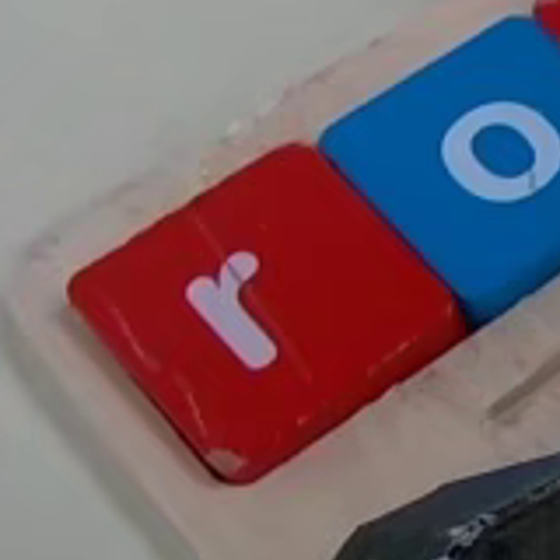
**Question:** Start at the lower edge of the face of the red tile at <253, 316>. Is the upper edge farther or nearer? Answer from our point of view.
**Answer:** Farther

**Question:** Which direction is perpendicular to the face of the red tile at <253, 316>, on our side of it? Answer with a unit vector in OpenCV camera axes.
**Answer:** (-0.26, -0.42, -0.87)

